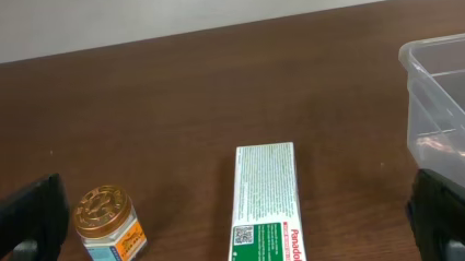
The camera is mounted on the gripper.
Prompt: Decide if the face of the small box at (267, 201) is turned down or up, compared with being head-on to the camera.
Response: up

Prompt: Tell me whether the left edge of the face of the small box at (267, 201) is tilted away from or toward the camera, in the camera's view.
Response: away from the camera

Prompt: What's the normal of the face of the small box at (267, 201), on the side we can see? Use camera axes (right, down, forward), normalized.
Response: (-0.20, -0.77, -0.60)

